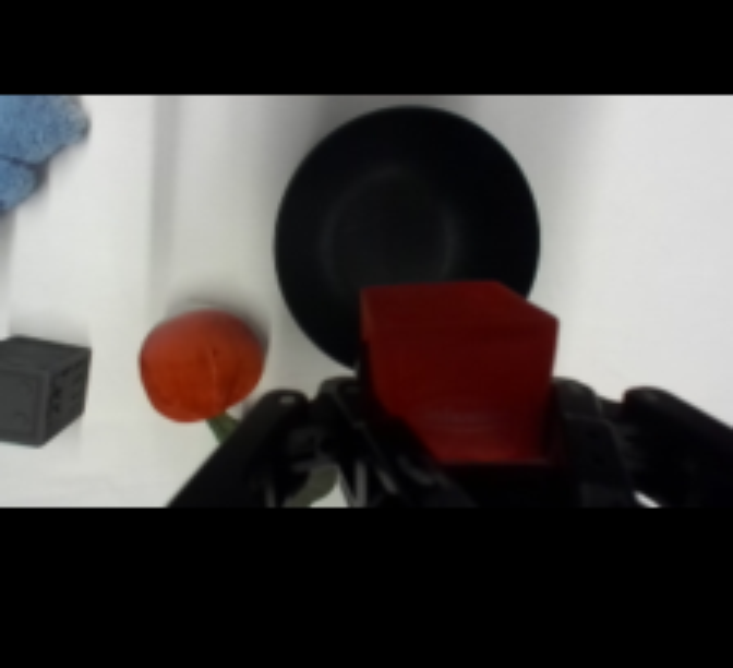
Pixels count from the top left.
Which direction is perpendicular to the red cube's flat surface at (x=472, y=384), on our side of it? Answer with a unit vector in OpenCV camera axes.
x=0.06, y=0.31, z=-0.95
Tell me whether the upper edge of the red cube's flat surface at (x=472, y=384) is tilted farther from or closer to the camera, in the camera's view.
closer
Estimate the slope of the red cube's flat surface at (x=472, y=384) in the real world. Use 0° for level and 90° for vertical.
6°
